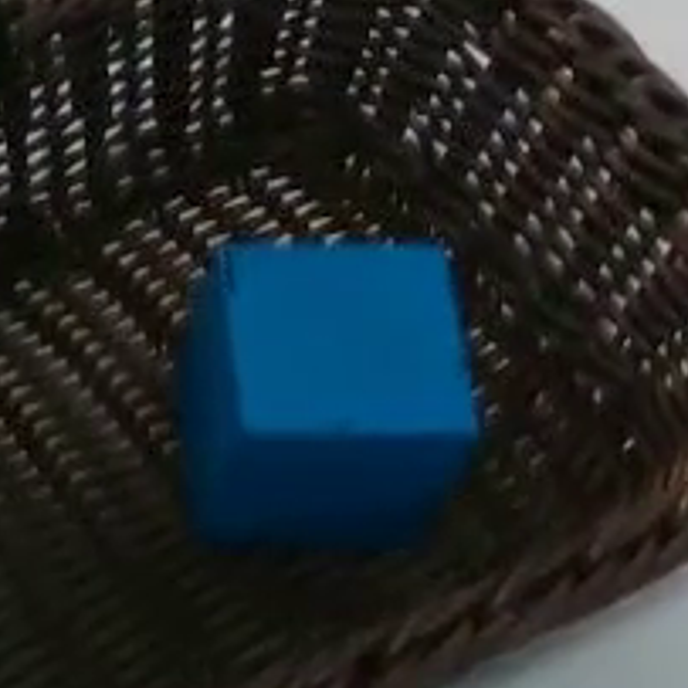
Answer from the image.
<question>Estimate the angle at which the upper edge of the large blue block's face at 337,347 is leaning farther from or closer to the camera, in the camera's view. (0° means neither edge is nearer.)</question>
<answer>38 deg farther.</answer>
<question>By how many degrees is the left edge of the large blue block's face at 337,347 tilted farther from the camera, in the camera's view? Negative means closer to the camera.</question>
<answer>-18</answer>
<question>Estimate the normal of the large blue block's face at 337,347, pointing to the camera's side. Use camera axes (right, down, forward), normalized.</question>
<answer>(0.25, -0.60, -0.76)</answer>
